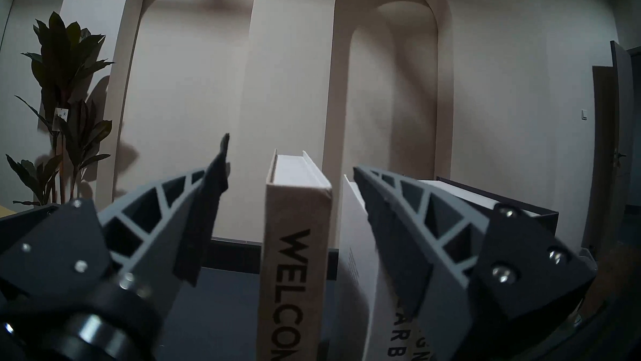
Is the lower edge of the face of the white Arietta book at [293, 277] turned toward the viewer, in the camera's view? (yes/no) no
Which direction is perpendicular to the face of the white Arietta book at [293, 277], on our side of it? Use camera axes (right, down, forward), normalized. x=0.14, y=0.22, z=-0.97
